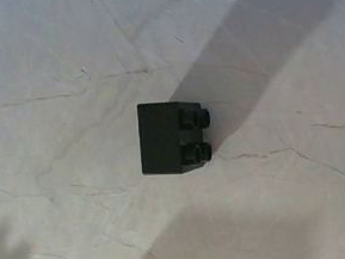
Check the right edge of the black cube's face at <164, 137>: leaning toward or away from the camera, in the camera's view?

toward

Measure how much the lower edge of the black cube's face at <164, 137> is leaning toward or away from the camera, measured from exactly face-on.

3 degrees away

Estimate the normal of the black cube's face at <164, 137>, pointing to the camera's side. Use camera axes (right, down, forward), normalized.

[-0.37, 0.03, -0.93]

